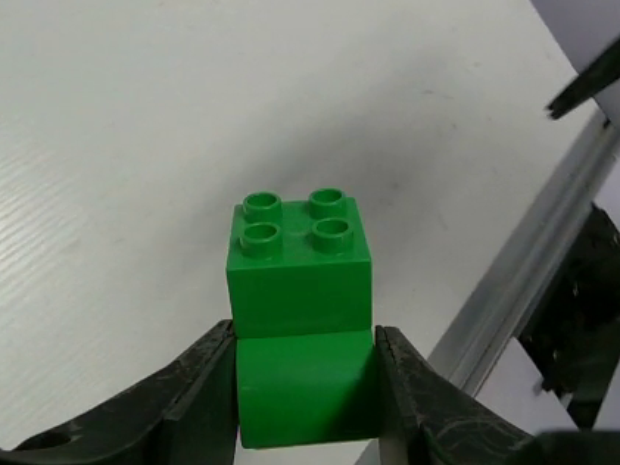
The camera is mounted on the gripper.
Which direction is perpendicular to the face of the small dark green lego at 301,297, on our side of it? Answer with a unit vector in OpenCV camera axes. (0.05, 0.42, -0.91)
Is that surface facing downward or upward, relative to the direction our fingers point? up
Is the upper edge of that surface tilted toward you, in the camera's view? yep
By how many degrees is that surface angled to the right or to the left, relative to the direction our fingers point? 6 degrees right
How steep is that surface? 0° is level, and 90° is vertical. 51 degrees
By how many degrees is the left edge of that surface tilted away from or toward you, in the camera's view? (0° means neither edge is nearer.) 2 degrees toward
